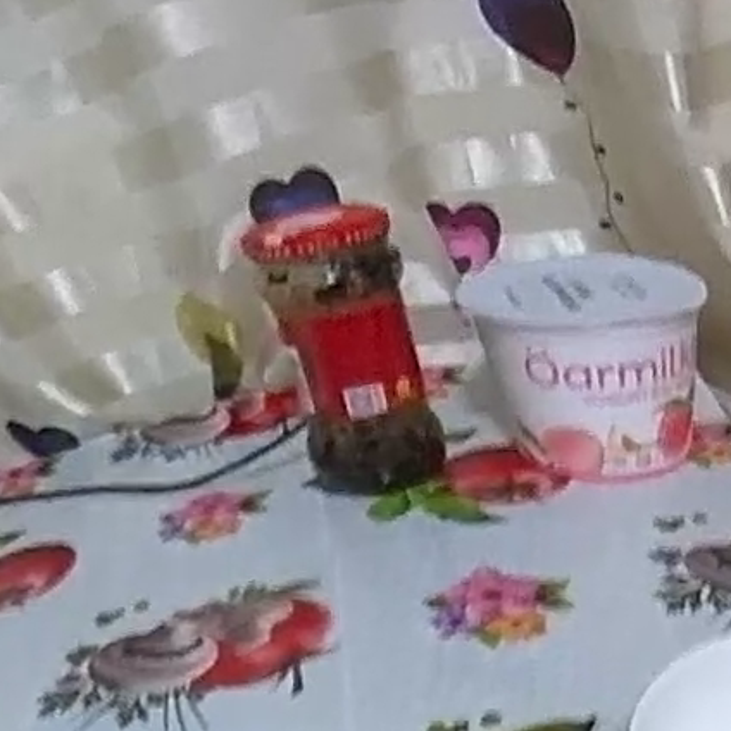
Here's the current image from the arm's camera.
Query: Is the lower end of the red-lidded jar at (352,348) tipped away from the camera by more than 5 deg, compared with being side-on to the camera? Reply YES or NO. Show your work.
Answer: Ends: lower (388,492); upper (311,208)
Axis, upper to lower (right, down, forward): [0.20, 0.92, 0.34]
Result: YES
